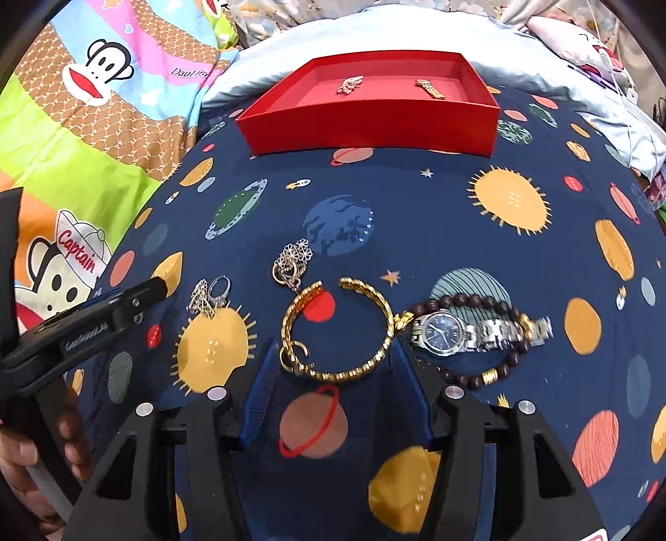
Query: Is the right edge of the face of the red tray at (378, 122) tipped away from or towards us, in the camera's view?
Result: Towards.
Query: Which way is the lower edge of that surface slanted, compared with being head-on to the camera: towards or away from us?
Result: Away.
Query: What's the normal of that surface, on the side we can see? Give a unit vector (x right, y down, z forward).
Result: (-0.25, 0.87, -0.42)
